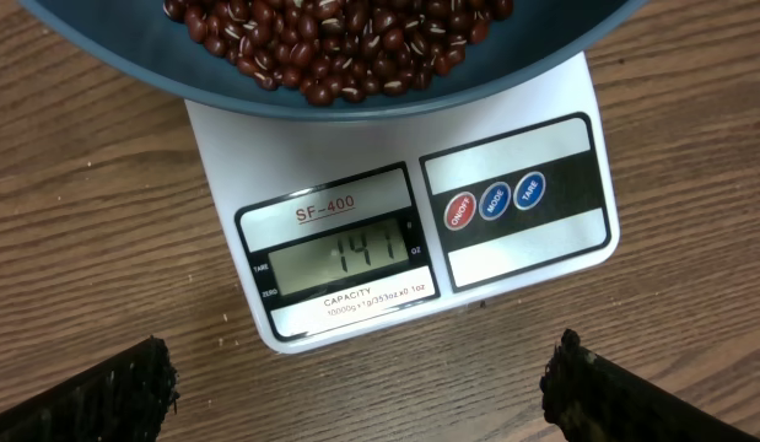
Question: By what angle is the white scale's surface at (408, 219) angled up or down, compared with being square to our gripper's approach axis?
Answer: up by 19 degrees

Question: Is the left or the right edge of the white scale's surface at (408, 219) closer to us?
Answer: left

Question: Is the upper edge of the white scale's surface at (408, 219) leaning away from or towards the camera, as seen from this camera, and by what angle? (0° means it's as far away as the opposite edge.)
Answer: towards by 7 degrees

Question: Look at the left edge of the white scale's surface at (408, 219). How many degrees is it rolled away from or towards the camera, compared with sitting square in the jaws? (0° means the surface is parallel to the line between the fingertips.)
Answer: towards by 4 degrees

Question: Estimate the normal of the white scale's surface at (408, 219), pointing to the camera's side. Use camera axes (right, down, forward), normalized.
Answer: (0.09, 0.13, -0.99)

